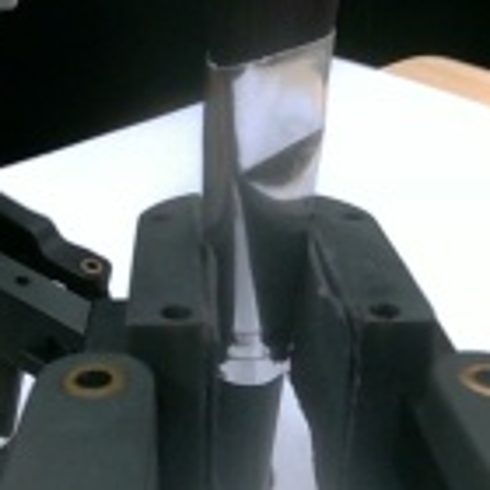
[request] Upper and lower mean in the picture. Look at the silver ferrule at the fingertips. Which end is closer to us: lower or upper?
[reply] Upper.
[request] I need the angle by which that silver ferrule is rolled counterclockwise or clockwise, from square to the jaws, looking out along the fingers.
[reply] 0 deg.
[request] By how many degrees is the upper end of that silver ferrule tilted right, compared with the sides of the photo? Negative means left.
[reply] 2
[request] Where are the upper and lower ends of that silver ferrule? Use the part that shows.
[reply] x=268, y=33 and x=254, y=385
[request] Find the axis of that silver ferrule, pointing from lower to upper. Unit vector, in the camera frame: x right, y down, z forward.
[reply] (0.03, -0.94, -0.35)
